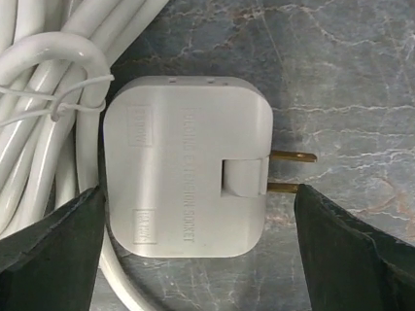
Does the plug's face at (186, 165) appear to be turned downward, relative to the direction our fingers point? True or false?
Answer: false
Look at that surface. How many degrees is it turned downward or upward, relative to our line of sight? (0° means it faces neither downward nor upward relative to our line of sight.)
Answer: downward by 22 degrees
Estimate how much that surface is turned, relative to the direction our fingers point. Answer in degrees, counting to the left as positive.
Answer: -1
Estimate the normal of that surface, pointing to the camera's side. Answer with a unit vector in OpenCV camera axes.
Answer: (0.03, 0.35, -0.94)
